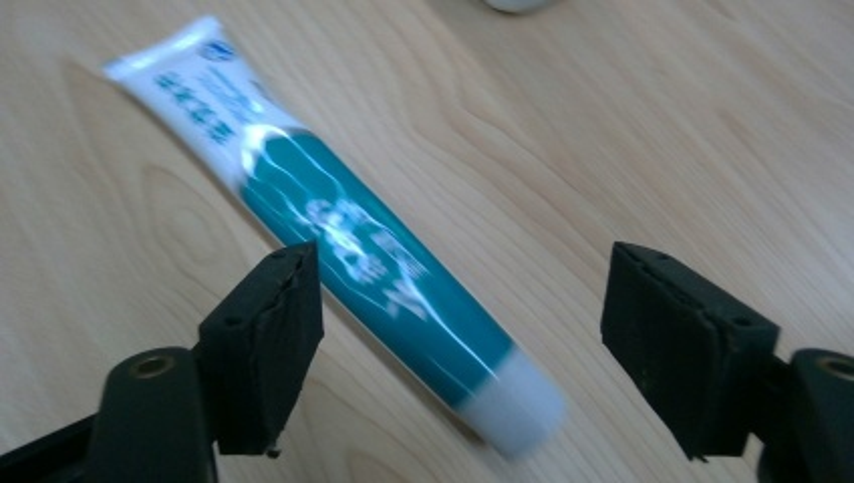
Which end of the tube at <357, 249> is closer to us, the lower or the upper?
The lower end.
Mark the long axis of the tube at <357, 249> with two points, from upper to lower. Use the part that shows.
<145, 34> and <546, 440>
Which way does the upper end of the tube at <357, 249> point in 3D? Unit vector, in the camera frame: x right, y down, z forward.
(-0.71, -0.69, 0.16)
